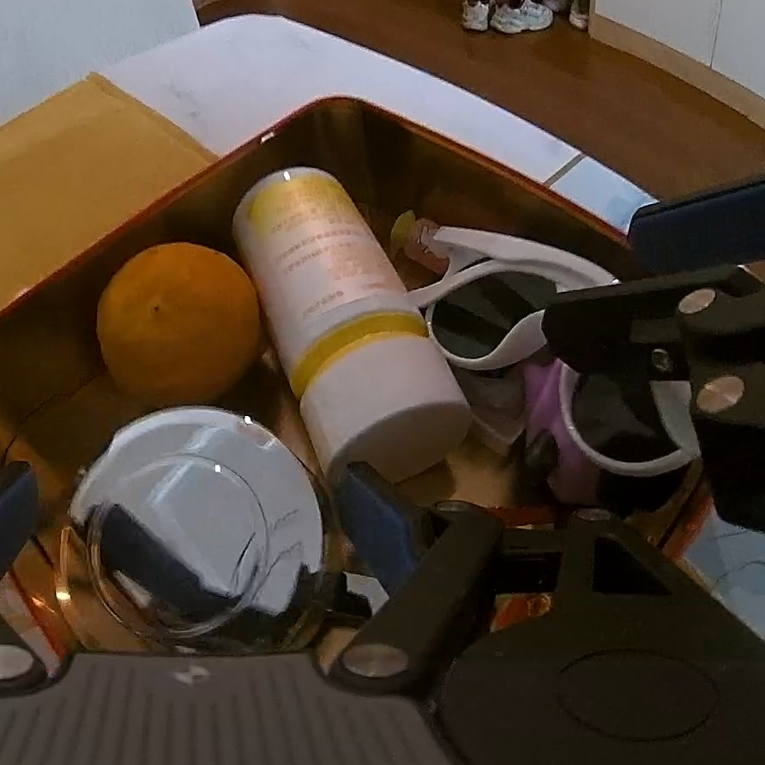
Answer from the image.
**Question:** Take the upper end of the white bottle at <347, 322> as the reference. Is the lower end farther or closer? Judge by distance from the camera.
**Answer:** Closer

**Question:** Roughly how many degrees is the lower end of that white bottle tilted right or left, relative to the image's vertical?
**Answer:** 22 deg right

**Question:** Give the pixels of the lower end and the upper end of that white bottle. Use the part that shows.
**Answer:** <406, 478> and <282, 169>

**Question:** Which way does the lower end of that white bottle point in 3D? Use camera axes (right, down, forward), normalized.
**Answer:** [0.33, 0.82, -0.47]

